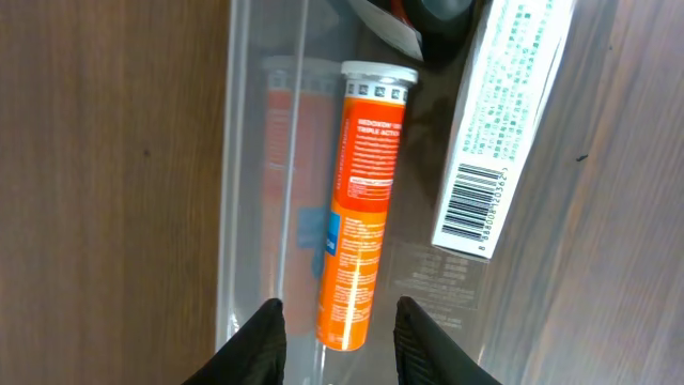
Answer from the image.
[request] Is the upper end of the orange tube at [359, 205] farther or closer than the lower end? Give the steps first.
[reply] Ends: upper [378, 63]; lower [340, 350]
Axis, lower to upper (right, down, forward): (0.11, -0.96, -0.24)
Result: closer
